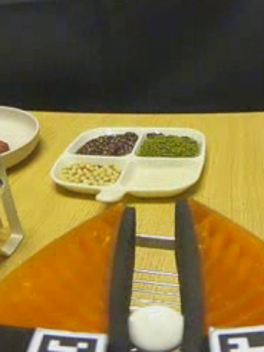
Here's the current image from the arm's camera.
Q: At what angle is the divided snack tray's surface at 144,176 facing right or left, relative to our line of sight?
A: 7 degrees left
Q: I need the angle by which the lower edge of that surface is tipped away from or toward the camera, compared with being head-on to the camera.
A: 59 degrees toward
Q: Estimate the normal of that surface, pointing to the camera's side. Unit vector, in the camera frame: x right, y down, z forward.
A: x=-0.08, y=-0.86, z=-0.51
